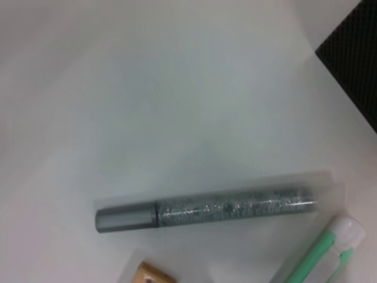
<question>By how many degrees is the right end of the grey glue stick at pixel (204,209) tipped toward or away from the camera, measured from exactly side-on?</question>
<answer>toward by 1 degree</answer>
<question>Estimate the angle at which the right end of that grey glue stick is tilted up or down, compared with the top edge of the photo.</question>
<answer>up by 7 degrees</answer>
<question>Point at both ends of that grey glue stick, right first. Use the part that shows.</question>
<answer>(315,197) and (95,222)</answer>
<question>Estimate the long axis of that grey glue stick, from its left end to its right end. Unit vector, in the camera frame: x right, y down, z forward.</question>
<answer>[0.99, -0.12, -0.04]</answer>
